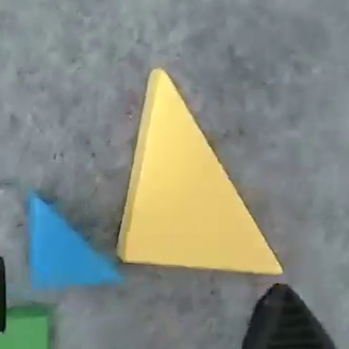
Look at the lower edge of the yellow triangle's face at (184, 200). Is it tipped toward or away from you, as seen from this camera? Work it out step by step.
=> Normal (right, down, forward): [0.47, 0.16, -0.87]
Result: away from me
